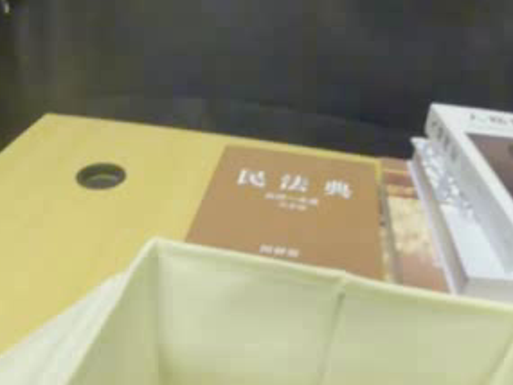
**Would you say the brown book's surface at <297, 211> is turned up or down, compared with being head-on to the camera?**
Up.

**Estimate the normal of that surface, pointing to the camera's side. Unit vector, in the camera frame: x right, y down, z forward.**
(0.10, -0.82, -0.57)

